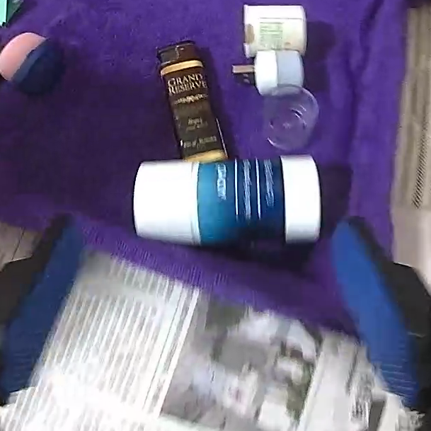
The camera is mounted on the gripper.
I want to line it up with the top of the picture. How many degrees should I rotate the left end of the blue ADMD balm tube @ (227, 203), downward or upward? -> turn it up by 2°
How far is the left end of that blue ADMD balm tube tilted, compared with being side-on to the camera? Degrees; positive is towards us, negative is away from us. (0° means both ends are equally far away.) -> -3
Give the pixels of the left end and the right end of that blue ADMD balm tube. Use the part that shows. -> (133, 205) and (320, 197)
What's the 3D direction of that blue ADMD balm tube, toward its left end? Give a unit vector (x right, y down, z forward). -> x=-1.00, y=0.04, z=0.08
